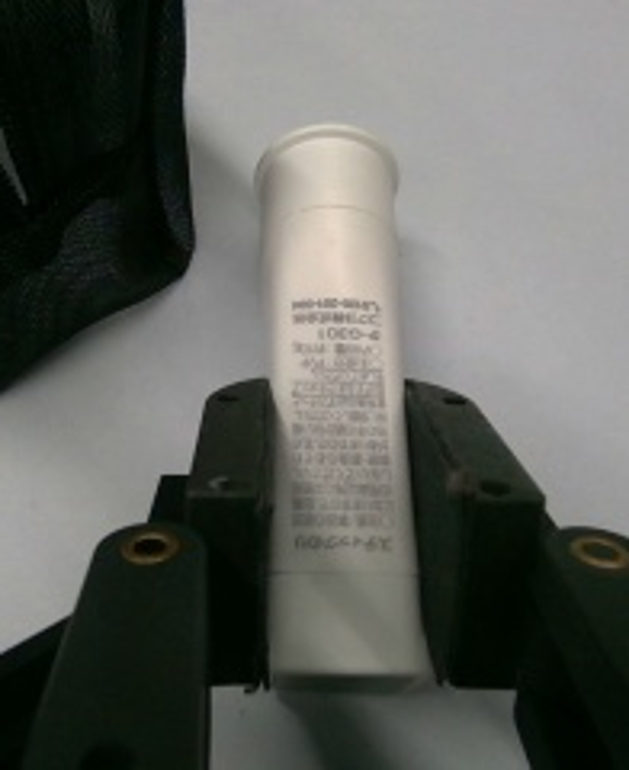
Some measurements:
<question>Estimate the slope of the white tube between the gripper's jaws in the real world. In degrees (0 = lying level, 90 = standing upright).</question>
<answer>8°.</answer>
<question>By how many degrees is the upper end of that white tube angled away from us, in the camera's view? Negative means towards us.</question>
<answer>26</answer>
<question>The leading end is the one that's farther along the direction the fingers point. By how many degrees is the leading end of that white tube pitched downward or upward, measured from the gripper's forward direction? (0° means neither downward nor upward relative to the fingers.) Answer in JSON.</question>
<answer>{"direction": "up", "degrees": 48}</answer>
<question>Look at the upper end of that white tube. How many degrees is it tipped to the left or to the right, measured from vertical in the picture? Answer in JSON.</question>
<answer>{"direction": "left", "degrees": 3}</answer>
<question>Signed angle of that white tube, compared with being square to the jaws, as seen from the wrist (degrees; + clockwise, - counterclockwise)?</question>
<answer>0</answer>
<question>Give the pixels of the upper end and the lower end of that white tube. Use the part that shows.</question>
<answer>(x=323, y=128) and (x=349, y=678)</answer>
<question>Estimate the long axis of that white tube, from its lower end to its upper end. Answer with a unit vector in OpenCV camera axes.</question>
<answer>[-0.03, -0.92, 0.40]</answer>
